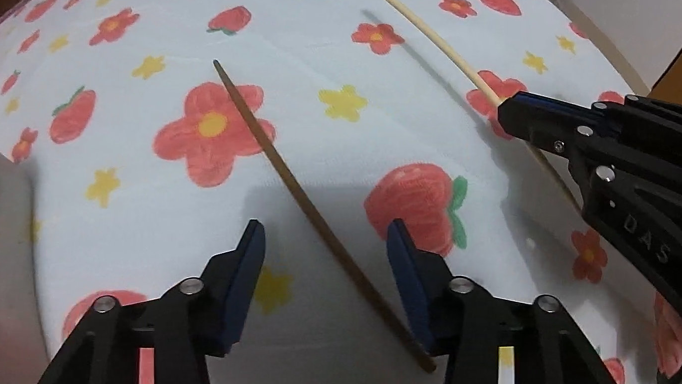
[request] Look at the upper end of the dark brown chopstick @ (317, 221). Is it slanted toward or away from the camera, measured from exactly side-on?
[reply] away from the camera
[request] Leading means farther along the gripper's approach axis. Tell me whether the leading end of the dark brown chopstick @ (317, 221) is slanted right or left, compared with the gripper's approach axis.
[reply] left
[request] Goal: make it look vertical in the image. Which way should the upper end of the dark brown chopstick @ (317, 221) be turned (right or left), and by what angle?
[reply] turn it 35 deg right
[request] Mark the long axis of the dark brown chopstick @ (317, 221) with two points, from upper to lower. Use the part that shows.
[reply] (213, 61) and (432, 372)
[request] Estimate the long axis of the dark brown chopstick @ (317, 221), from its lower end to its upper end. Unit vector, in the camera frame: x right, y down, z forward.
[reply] x=-0.58, y=-0.76, z=0.30
